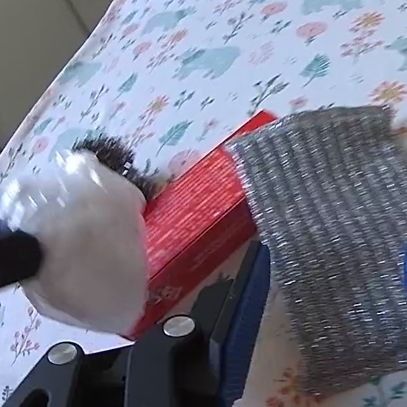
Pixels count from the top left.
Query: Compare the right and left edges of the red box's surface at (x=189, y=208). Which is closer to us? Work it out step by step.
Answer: Normal (right, down, forward): (-0.42, -0.55, -0.72)
Result: the right edge
